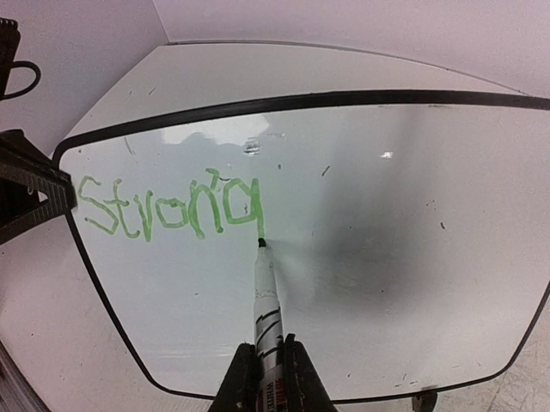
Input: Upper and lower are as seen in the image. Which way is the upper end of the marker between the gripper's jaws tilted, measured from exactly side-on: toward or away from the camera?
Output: Away from the camera
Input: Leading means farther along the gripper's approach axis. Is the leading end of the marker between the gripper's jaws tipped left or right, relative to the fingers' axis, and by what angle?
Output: 3° left
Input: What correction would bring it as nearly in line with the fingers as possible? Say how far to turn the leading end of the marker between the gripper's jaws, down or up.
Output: Turn it 3° up
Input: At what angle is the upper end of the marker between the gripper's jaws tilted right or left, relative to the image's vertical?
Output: 4° left
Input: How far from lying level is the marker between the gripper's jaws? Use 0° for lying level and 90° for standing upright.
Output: 32°
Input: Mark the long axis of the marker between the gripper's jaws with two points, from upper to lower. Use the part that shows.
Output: 262,238 and 275,411
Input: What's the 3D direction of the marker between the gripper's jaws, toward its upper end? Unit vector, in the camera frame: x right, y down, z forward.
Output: (-0.07, -0.39, 0.92)
